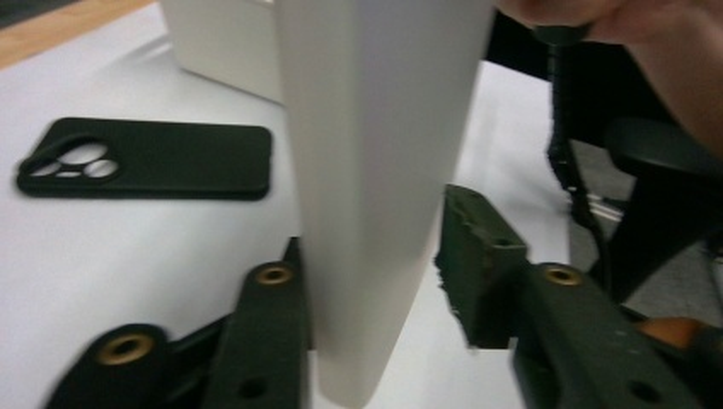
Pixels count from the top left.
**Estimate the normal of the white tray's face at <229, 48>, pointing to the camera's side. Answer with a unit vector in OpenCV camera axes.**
x=-0.34, y=0.71, z=-0.61

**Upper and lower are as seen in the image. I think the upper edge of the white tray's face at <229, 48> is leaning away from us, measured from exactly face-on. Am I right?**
no

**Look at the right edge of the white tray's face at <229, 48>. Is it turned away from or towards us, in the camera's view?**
towards us

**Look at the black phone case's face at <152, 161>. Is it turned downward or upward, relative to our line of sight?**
upward

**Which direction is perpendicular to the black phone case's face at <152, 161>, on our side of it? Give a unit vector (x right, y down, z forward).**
x=0.17, y=-0.64, z=-0.75

